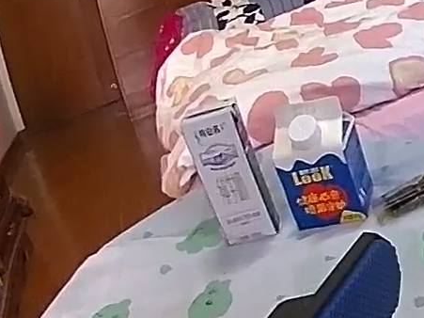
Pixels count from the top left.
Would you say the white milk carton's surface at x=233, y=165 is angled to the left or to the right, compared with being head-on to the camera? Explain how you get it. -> Normal (right, down, forward): (-0.17, 0.40, -0.90)
Result: To the left.
